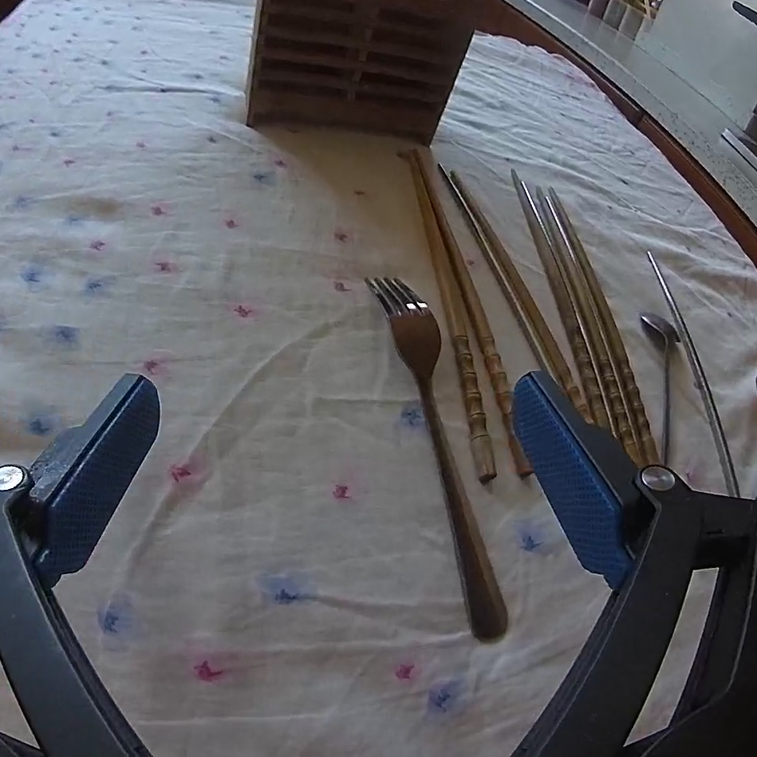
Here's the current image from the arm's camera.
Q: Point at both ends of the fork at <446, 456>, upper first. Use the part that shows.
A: <395, 269> and <489, 641>
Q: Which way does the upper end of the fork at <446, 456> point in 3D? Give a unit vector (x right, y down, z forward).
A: (-0.19, -0.86, 0.47)
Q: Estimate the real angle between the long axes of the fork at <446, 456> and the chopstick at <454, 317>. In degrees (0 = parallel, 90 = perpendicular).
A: 7 degrees
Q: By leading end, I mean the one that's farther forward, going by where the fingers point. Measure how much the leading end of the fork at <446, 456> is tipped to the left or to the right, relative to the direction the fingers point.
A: Left by 8 degrees
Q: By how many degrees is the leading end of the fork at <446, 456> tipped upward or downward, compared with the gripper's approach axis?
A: Up by 30 degrees
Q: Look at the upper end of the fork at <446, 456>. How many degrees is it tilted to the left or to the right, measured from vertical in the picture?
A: Left by 14 degrees
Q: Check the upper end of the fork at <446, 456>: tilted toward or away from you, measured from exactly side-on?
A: Away
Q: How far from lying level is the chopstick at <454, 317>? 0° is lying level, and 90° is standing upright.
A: 1 degree
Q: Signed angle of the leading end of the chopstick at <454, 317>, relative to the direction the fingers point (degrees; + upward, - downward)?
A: 27
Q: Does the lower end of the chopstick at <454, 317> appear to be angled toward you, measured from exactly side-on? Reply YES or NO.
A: YES
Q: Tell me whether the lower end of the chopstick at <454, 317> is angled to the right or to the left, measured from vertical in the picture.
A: Right
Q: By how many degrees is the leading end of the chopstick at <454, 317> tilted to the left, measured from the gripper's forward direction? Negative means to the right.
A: 1
